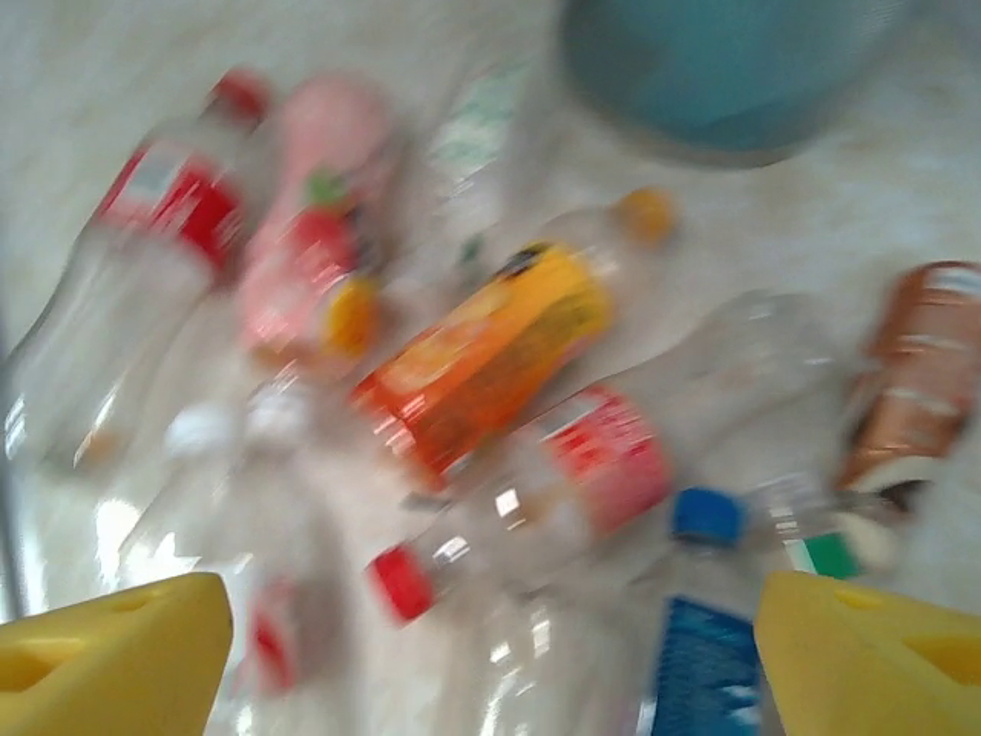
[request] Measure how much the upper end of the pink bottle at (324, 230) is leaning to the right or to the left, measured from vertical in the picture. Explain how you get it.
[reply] Ends: upper (355, 76); lower (295, 373)
Result: 12° to the right.
